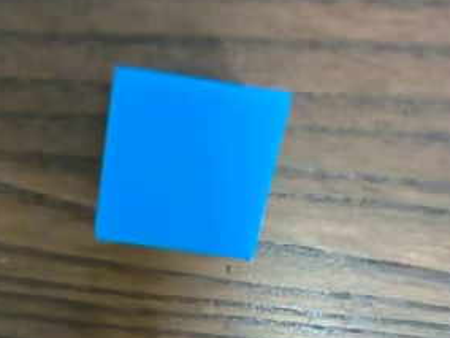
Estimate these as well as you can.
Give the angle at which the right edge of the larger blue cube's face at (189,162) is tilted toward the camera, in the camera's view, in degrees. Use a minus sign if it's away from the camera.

-4

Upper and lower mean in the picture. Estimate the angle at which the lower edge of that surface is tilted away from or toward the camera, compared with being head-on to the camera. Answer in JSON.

{"direction": "away", "degrees": 6}

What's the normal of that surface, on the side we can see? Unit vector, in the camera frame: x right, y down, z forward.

(0.13, 0.12, -0.98)

